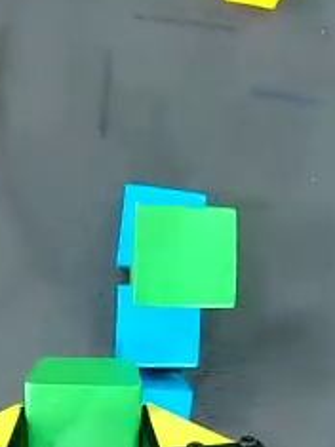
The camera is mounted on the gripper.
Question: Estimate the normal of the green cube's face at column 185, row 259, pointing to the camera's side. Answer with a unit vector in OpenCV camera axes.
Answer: x=0.11, y=-0.13, z=-0.99

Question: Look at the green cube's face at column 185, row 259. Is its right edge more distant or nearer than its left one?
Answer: More distant.

